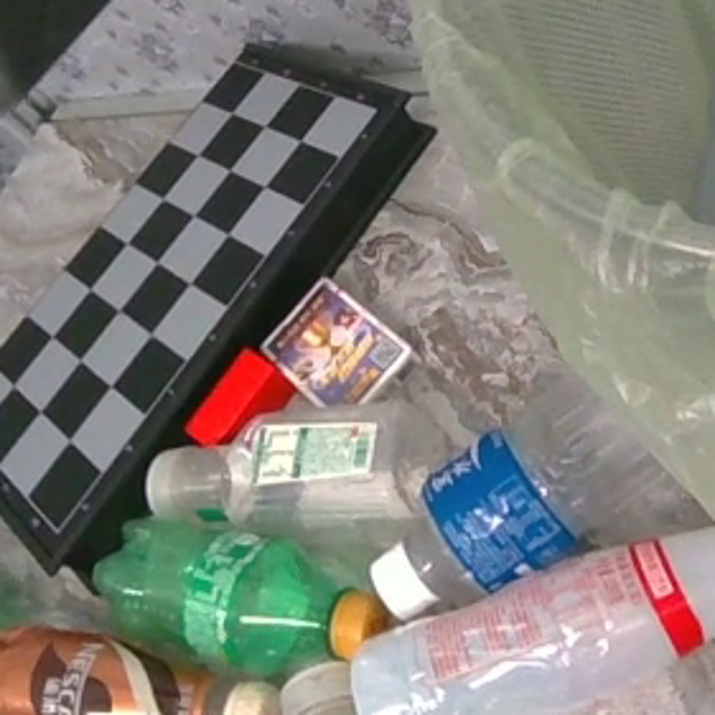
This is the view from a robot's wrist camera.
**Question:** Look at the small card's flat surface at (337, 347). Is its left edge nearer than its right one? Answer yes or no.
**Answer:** No

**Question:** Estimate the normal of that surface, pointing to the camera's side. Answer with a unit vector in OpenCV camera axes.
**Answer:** [-0.46, -0.43, -0.78]

